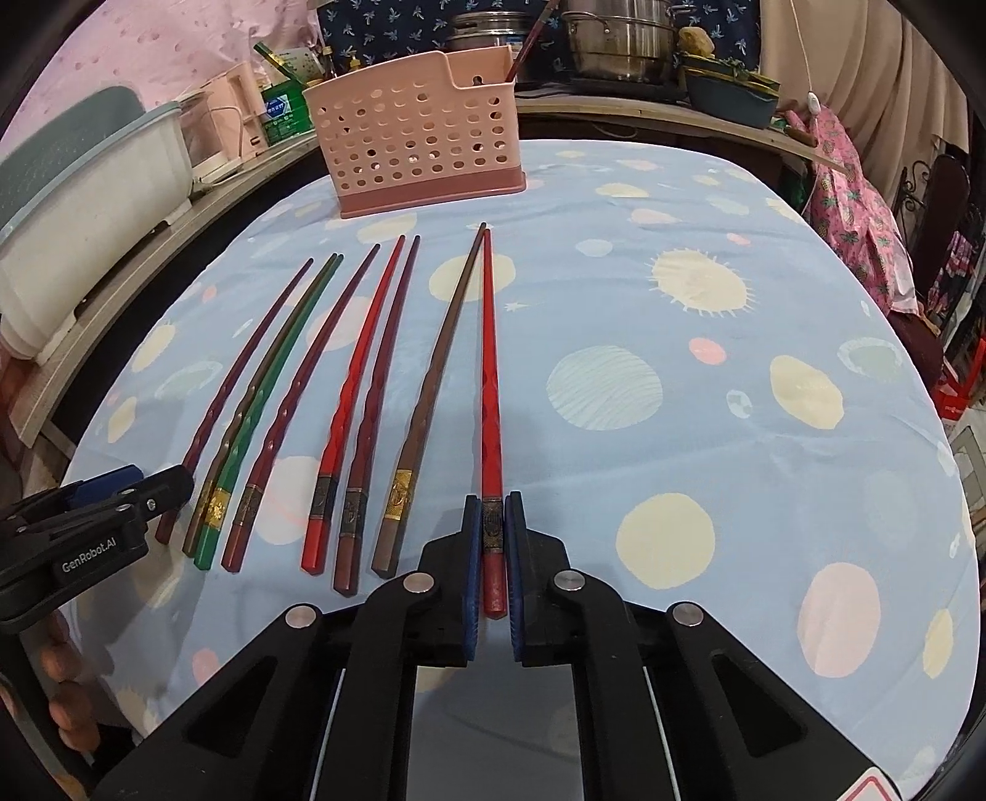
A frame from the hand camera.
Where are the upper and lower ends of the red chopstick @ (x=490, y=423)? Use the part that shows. (x=486, y=228) and (x=496, y=618)
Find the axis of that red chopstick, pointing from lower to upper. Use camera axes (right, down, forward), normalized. (-0.02, -0.76, 0.65)
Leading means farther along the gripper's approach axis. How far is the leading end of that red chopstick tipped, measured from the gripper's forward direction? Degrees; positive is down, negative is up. -37
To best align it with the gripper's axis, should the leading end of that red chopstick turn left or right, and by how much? Turn it right by 2°.
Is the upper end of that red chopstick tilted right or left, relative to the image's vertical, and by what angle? Left by 1°.
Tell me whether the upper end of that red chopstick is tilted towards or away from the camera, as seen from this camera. Away.
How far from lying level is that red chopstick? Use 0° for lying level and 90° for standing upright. 1°.
